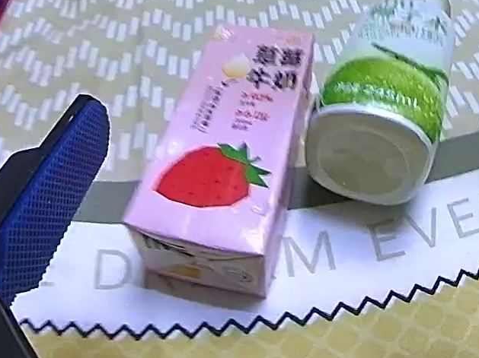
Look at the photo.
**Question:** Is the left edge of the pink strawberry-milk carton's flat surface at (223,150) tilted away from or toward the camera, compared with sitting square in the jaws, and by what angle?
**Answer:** toward by 1°

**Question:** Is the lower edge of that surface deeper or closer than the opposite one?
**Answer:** closer

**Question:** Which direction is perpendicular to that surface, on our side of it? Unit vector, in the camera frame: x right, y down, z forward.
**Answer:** (-0.05, -0.60, -0.80)

